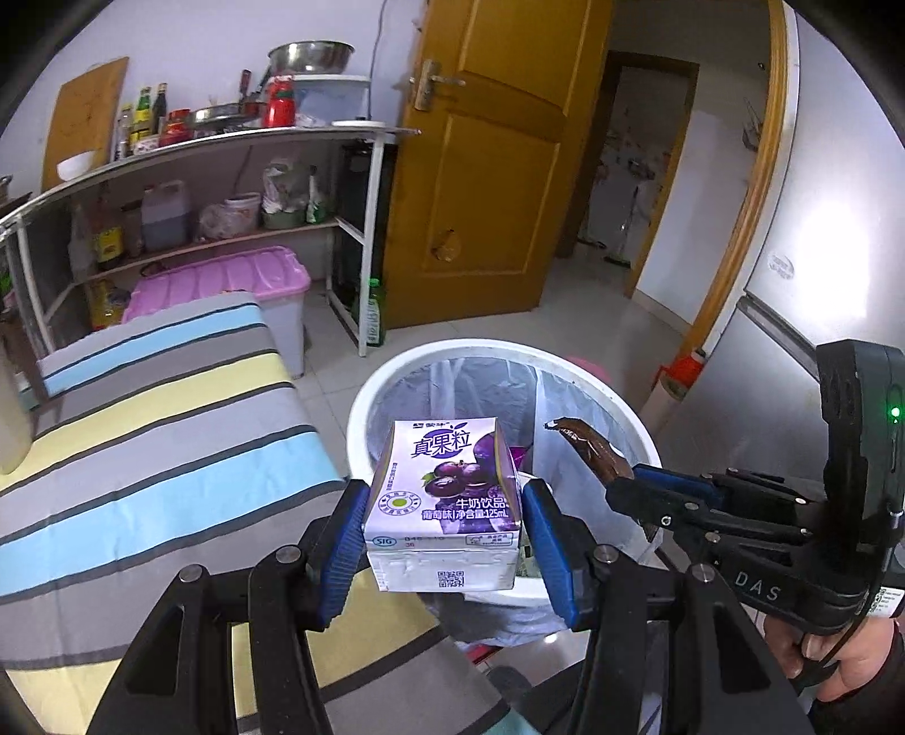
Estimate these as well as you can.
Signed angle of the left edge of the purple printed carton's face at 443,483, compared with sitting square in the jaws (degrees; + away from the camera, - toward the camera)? 1
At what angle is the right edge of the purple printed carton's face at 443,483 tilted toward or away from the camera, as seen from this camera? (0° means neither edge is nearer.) Toward by 2 deg
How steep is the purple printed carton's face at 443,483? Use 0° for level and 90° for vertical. 16 deg
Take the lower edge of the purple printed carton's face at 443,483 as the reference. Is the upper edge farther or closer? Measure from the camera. Farther
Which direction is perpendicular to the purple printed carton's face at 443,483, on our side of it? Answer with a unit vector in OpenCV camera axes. (-0.01, -0.92, -0.40)
